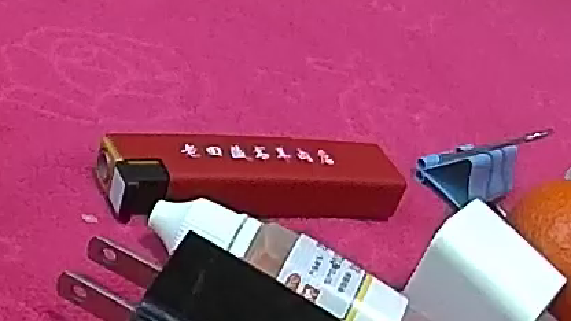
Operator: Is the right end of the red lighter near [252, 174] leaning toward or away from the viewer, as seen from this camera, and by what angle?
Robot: 31° away
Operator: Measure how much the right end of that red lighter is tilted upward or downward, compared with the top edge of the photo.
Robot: 5° down
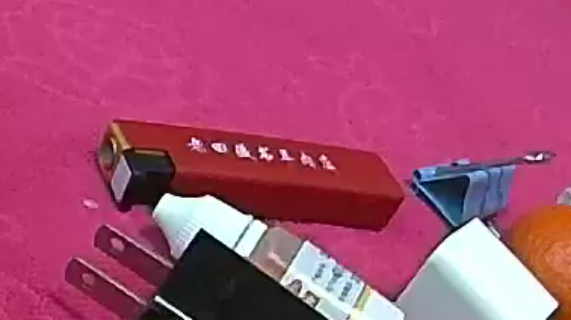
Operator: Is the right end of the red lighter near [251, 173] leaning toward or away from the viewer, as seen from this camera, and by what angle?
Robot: 35° away
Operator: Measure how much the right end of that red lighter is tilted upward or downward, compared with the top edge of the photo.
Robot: 8° down
